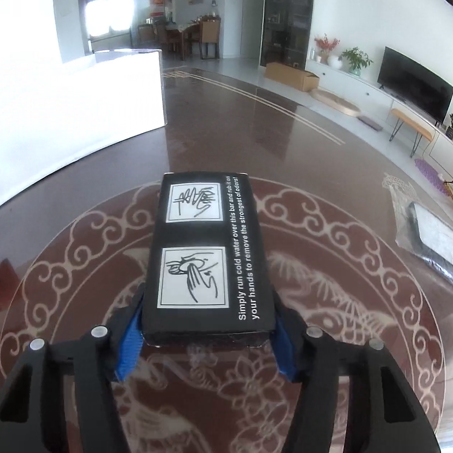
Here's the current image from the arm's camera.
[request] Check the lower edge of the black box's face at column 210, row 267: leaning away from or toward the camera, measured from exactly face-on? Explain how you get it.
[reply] Normal (right, down, forward): x=0.07, y=-0.64, z=-0.77
Result: Toward the camera
